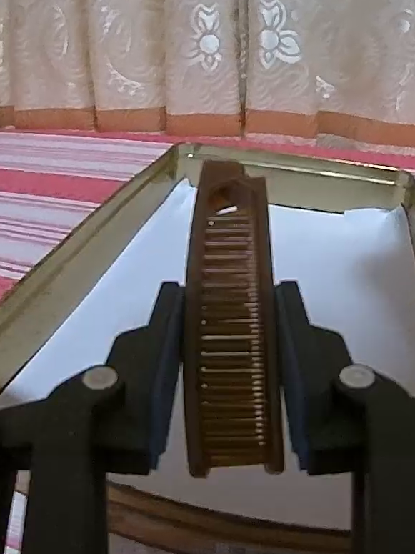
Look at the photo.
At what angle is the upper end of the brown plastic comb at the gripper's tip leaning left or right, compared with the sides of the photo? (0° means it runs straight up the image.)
0°

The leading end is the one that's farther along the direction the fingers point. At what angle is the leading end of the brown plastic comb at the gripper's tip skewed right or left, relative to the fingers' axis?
0°

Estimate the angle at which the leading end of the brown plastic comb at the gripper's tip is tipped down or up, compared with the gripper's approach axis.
up by 33°

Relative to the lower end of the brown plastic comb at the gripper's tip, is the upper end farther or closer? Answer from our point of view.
farther

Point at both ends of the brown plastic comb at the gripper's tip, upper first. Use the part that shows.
[229, 160] and [231, 478]

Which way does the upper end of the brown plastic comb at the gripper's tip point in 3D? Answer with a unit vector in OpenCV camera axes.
x=0.02, y=-0.87, z=0.50

